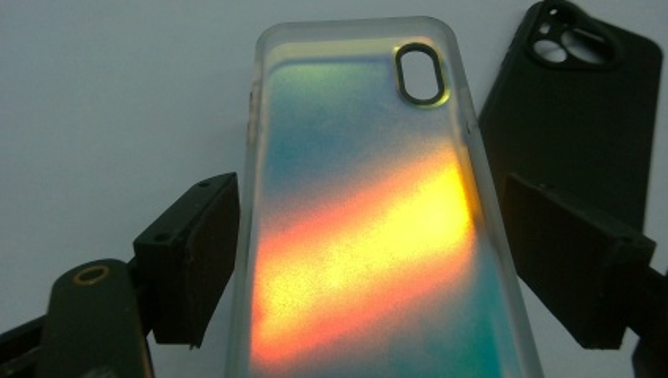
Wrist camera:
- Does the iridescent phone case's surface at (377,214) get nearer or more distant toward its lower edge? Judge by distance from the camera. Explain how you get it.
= Normal (right, down, forward): [-0.02, -0.43, -0.90]
Result: Nearer
